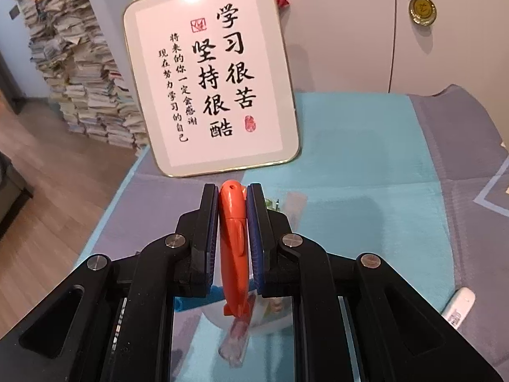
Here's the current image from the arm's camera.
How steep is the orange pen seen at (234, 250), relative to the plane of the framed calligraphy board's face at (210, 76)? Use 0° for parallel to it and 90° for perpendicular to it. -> 31°.
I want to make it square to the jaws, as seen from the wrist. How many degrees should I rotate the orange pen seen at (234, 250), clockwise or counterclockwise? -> Turn it 3° clockwise.
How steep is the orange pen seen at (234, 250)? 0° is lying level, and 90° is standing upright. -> 33°.
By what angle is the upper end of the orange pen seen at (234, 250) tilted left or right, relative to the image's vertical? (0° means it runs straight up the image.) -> 3° left.
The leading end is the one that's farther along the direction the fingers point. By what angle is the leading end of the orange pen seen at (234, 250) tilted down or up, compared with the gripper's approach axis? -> 59° up.
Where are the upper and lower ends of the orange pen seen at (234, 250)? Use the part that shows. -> (231, 180) and (238, 318)
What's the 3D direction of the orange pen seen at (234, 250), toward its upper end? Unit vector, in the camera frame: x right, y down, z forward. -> (-0.06, -1.00, 0.02)
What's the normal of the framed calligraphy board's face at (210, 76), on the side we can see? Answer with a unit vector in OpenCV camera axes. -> (-0.03, 0.49, -0.87)
